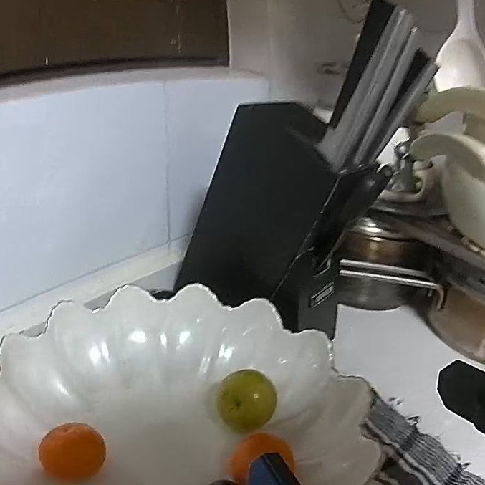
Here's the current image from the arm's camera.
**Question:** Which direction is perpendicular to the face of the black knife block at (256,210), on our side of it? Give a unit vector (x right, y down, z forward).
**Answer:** x=-0.64, y=0.26, z=-0.73

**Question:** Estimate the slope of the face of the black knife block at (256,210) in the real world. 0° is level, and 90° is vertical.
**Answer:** 90°

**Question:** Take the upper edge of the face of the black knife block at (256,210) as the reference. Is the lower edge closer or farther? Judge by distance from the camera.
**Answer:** Farther

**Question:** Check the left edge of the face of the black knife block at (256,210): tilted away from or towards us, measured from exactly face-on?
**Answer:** Away

